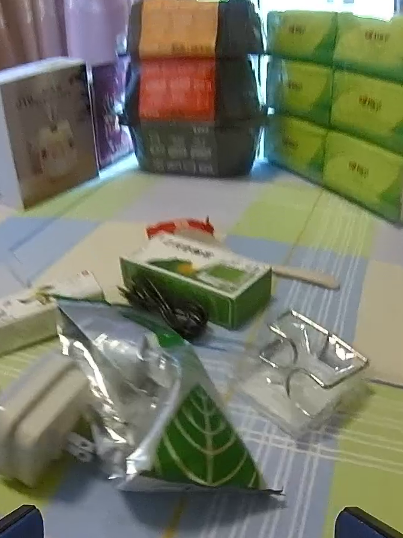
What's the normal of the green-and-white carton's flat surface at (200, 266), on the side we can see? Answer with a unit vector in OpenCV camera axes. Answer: (-0.05, -0.85, -0.53)
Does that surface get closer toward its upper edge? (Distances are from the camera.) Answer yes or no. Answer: no
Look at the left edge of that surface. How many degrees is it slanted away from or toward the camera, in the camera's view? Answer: away by 6 degrees
